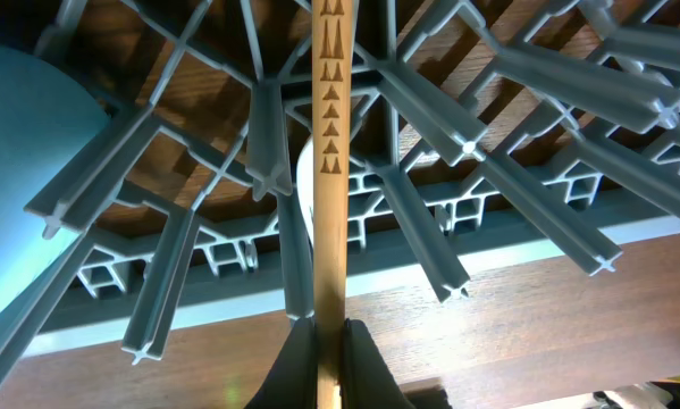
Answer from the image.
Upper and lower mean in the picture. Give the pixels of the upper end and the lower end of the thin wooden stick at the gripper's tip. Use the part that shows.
(331,0) and (330,408)
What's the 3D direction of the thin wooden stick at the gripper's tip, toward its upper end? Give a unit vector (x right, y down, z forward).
(0.01, -0.97, -0.26)
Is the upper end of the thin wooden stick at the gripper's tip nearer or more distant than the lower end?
nearer
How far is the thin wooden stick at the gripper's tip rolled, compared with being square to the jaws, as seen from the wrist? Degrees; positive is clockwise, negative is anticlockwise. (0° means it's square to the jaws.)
0
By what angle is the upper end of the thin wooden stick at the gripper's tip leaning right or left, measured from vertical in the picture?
0 degrees
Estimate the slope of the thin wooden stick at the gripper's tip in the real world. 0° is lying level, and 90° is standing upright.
18 degrees
